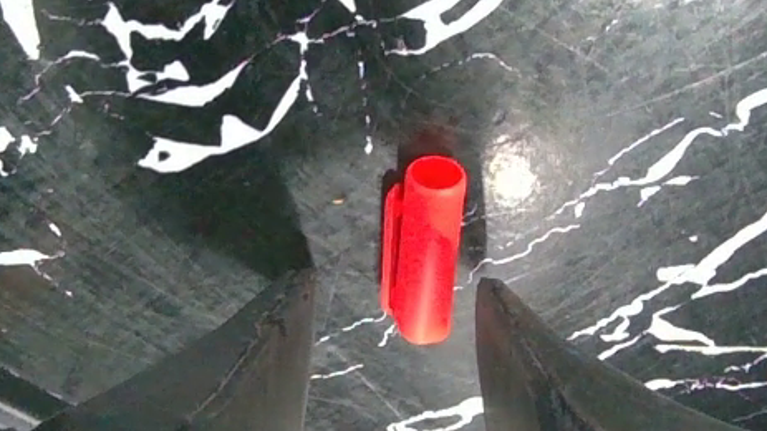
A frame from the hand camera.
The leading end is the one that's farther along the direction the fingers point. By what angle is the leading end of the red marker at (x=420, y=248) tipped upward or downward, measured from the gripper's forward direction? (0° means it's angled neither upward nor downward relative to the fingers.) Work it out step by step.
Ends: upper (x=430, y=155); lower (x=411, y=343)
Axis, lower to upper (right, down, forward): (0.05, -0.81, -0.59)
Fingers: (0.02, -0.78, 0.63)
Result: up by 75°
